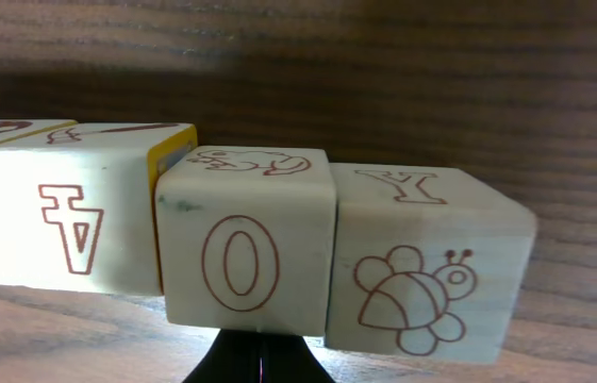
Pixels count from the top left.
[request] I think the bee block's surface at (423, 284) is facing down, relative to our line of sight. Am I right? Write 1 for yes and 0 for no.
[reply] 1
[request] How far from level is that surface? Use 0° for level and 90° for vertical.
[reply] 1°
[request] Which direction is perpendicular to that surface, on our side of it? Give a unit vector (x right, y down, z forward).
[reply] (0.00, 0.31, -0.95)
